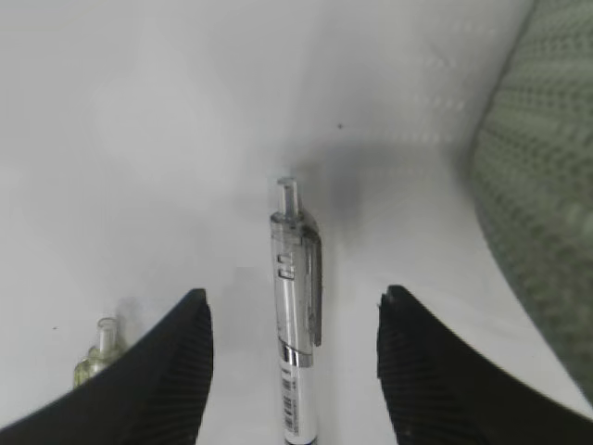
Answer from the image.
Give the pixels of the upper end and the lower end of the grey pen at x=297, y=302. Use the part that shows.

x=293, y=178 and x=301, y=444

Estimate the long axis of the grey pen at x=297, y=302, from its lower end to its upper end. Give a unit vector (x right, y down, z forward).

(-0.03, -0.95, -0.30)

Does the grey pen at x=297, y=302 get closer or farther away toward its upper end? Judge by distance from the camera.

Closer.

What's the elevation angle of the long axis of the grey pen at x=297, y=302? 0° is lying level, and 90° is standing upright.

4 degrees.

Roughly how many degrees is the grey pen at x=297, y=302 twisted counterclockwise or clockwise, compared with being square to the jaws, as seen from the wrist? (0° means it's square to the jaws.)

2 degrees counterclockwise.

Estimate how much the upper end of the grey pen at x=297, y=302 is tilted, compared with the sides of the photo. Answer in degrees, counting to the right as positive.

-2

